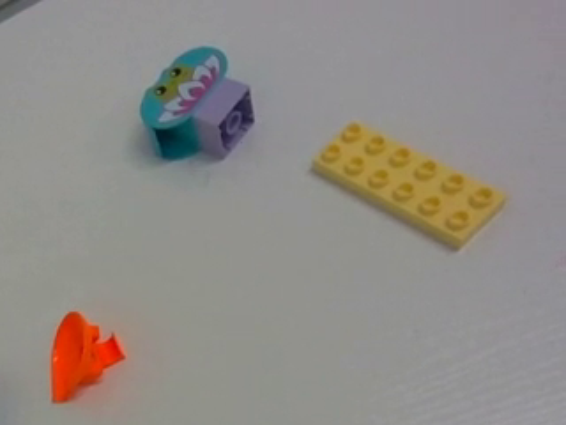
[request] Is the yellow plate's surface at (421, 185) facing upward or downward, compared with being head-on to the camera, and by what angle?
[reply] Upward by 39°
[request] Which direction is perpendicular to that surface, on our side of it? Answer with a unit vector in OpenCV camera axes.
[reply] [-0.09, -0.60, -0.79]
